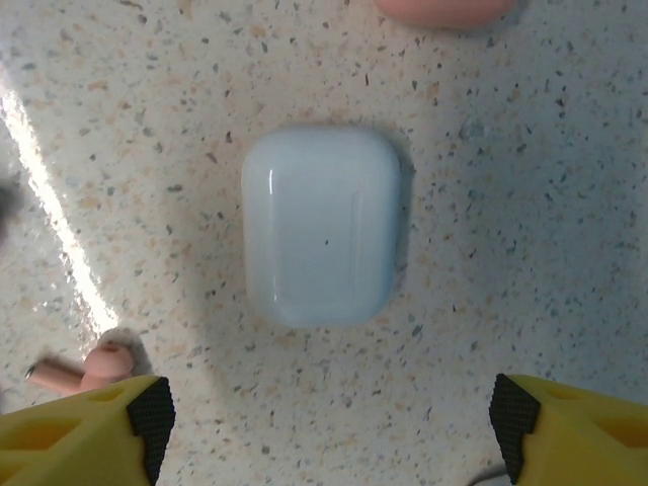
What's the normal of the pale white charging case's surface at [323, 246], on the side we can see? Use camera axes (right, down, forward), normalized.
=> (0.17, 0.28, -0.94)
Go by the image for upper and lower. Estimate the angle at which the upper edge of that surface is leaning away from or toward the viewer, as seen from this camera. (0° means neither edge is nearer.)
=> toward by 17°
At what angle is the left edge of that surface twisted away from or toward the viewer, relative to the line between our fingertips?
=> toward by 11°
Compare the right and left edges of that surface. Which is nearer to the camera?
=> left
